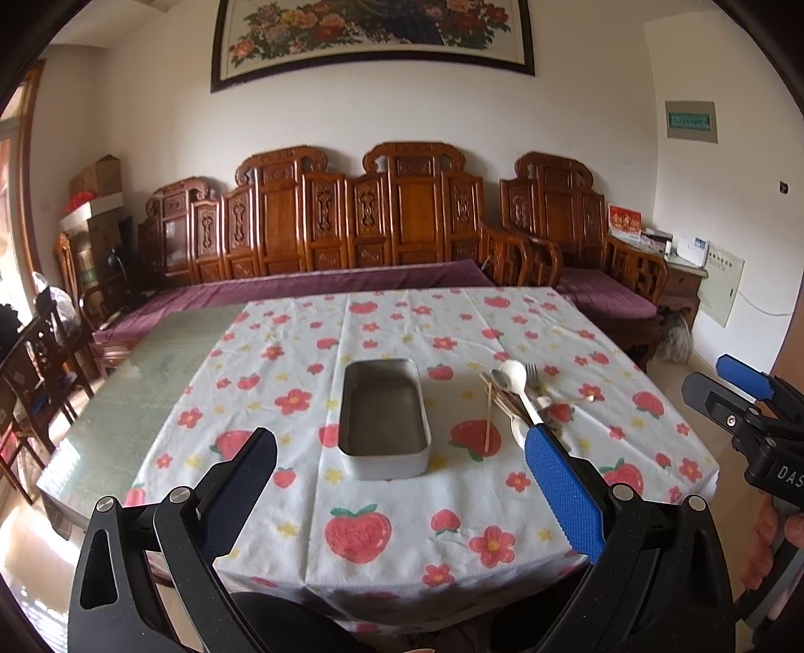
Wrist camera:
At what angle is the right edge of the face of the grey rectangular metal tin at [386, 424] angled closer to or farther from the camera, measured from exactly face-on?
Closer by 4 degrees
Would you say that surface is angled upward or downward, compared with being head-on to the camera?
Up
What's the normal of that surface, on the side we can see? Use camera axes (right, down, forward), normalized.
(-0.02, -0.87, -0.49)
